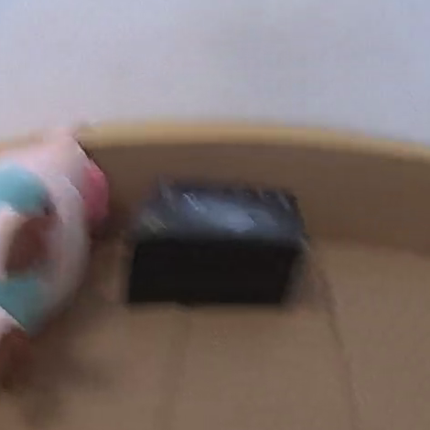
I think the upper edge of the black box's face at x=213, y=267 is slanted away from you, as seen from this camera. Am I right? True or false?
false
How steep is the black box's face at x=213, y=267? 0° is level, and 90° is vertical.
86°
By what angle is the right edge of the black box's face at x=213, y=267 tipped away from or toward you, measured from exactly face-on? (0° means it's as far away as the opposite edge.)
2° toward
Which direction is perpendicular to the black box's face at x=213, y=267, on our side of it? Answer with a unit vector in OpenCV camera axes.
[-0.04, 0.29, -0.96]
